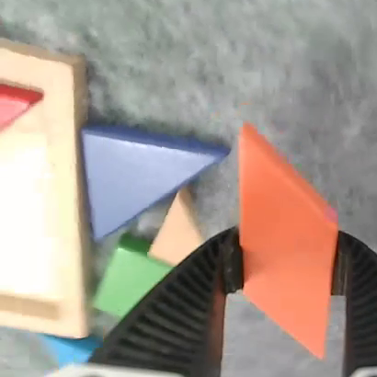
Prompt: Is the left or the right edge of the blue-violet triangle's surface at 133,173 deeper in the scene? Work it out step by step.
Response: Normal (right, down, forward): (-0.27, 0.49, -0.83)
Result: Left

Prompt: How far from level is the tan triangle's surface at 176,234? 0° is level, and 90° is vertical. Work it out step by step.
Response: Normal (right, down, forward): (-0.25, 0.54, -0.81)
Up: (-0.26, 0.48, -0.84)
Result: 4°

